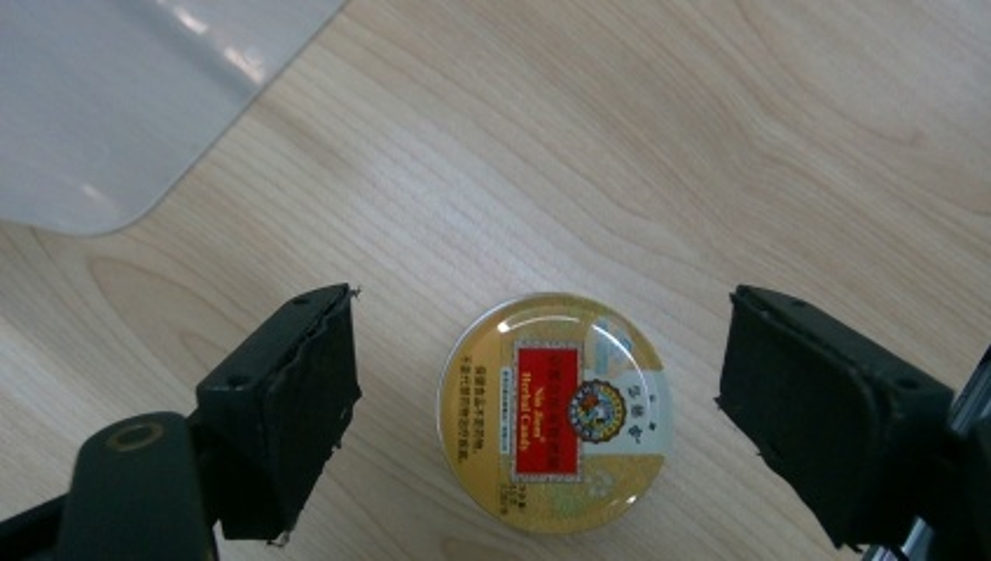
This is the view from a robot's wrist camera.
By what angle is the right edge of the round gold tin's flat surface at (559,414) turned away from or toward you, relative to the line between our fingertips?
3° away
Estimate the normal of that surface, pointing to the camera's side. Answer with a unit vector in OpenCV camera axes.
x=0.07, y=-0.14, z=-0.99
